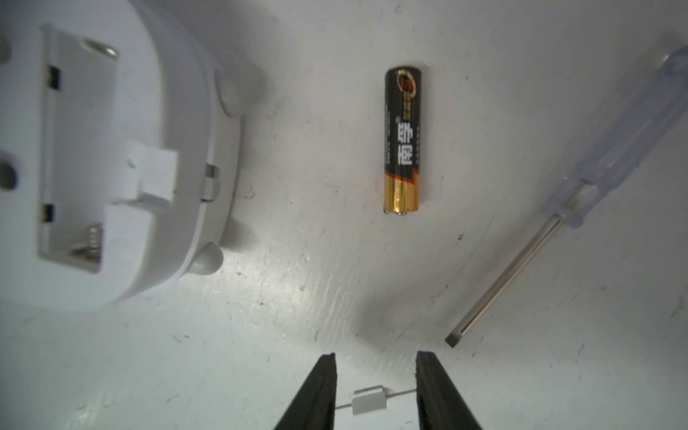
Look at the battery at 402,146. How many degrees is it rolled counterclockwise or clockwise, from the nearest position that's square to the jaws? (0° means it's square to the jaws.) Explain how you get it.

Ends: upper 403,66; lower 402,214
Axis, lower to upper (right, down, forward): [-0.03, -0.99, -0.10]
Fingers: [0.07, -0.41, 0.91]
Result: CCW by 2 degrees

